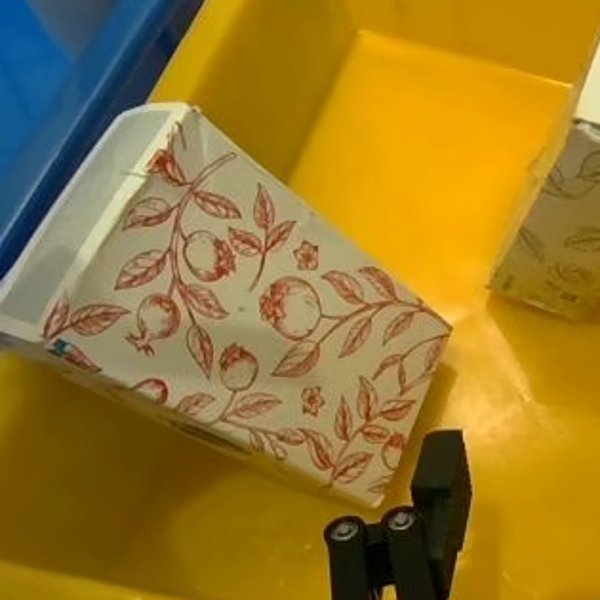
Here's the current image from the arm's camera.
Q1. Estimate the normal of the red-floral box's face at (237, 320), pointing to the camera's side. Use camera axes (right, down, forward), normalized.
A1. x=0.59, y=-0.04, z=-0.81

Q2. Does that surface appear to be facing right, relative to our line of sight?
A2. Yes

